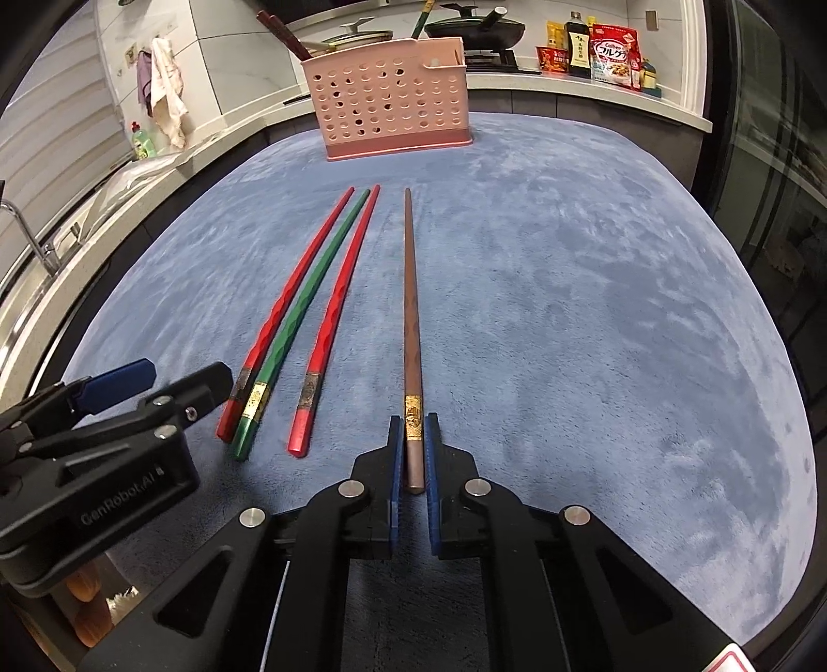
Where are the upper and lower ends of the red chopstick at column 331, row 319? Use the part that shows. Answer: column 378, row 184 and column 295, row 456
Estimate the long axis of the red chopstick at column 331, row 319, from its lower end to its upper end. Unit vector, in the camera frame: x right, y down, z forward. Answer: [0.06, -0.77, 0.63]
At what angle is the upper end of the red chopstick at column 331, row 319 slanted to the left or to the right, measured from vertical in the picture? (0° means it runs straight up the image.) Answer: to the right by 17°
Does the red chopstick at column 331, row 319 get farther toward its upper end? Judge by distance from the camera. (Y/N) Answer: Y
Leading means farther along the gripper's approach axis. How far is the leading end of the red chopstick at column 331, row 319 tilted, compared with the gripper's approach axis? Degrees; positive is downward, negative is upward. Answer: -38
